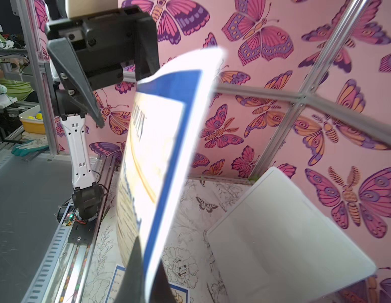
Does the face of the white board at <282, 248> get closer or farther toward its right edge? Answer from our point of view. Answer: Closer.
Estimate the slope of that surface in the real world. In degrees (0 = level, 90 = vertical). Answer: 74°.
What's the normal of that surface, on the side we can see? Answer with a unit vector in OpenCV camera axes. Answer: x=-0.81, y=-0.27, z=-0.52
